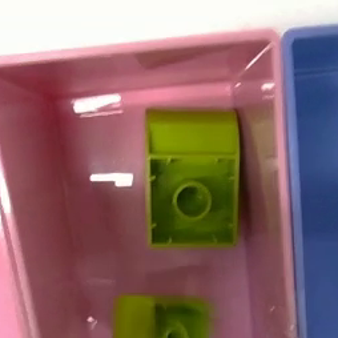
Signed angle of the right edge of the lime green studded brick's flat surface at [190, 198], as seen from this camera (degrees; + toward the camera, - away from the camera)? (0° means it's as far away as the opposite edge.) 0
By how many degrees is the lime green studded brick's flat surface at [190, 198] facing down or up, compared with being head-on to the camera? down by 5 degrees
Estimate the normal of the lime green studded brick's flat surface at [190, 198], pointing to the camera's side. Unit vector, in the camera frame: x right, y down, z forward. [-0.04, 0.03, -1.00]
